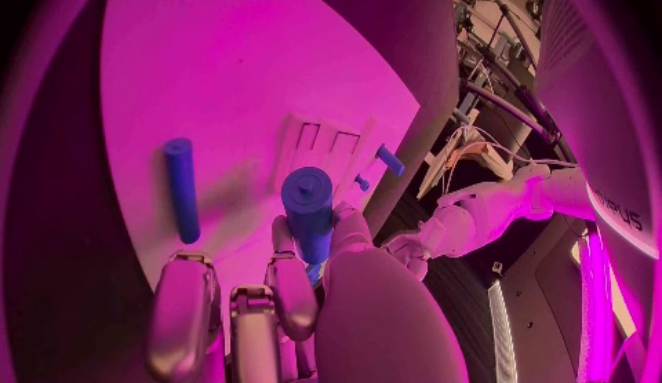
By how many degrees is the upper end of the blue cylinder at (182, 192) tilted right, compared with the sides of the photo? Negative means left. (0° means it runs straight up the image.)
-8
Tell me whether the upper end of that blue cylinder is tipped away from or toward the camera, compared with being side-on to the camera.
Toward.
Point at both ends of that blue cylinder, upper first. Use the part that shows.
(176, 138) and (191, 243)
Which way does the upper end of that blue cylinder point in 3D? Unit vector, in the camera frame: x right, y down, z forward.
(0.36, -0.80, -0.49)
